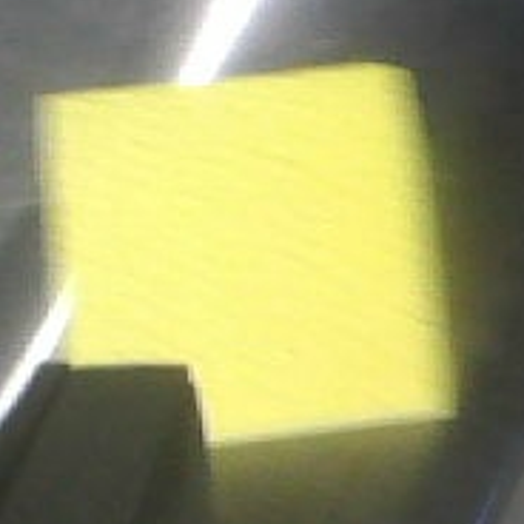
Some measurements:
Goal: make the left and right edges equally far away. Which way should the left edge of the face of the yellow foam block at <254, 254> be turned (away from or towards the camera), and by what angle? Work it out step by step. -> Normal (right, down, forward): [-0.11, -0.18, -0.98]
Result: turn it 7° towards the camera
